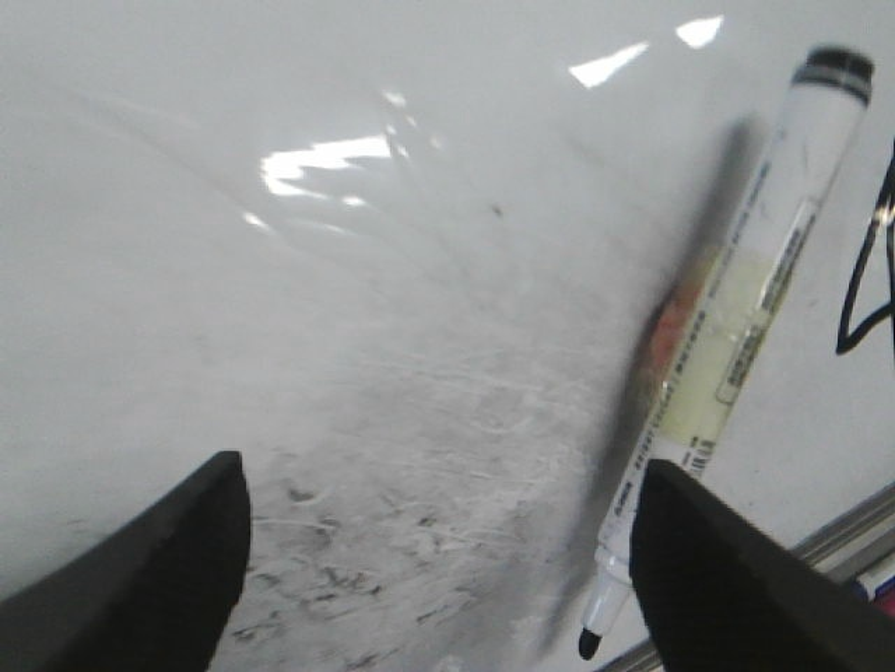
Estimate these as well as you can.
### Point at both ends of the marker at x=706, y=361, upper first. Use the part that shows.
x=859, y=53 and x=566, y=647

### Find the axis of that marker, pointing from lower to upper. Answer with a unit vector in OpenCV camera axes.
[0.38, -0.90, -0.19]

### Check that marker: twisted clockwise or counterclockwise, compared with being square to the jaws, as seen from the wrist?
clockwise

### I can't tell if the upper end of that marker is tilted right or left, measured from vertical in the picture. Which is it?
right

